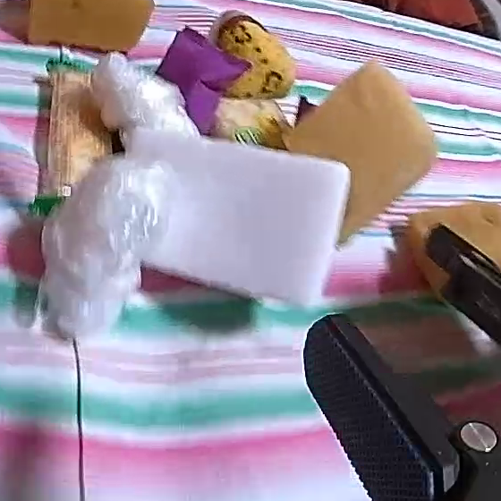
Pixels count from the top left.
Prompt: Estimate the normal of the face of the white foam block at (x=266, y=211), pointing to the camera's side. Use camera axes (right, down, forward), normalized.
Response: x=-0.09, y=-0.04, z=-0.99

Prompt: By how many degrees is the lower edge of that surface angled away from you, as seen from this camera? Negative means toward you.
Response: -6

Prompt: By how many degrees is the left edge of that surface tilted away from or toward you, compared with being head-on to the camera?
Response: away from me by 4°

